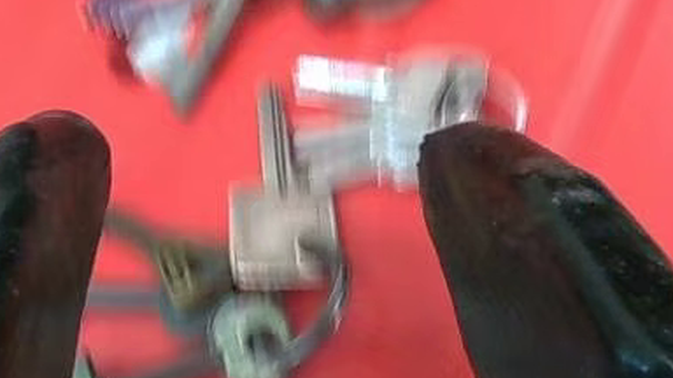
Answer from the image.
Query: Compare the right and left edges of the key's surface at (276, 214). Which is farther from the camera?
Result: the left edge
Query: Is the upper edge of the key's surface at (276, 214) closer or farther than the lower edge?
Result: farther
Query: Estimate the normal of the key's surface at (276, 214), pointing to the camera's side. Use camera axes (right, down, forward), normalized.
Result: [-0.16, -0.58, -0.80]
